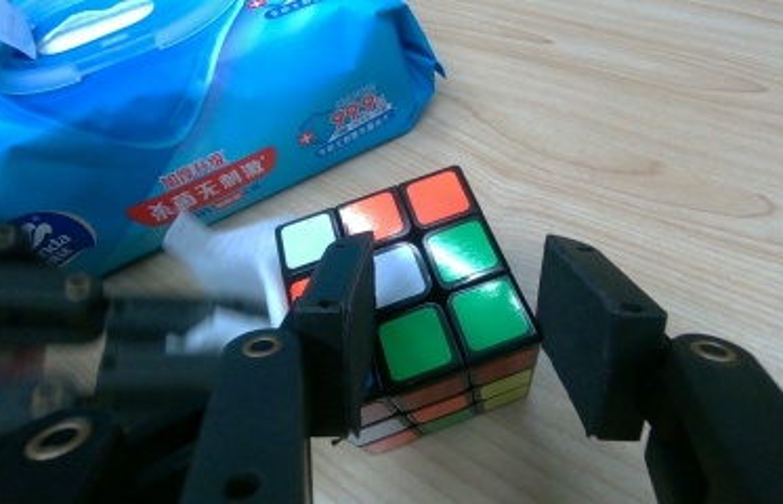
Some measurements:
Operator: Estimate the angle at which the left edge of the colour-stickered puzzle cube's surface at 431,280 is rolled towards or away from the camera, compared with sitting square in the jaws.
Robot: away by 7 degrees
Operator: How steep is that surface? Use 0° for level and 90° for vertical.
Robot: 6 degrees
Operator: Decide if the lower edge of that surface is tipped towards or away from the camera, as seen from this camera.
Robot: towards
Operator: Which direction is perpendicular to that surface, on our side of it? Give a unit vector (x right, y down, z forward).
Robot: x=-0.16, y=-0.42, z=-0.89
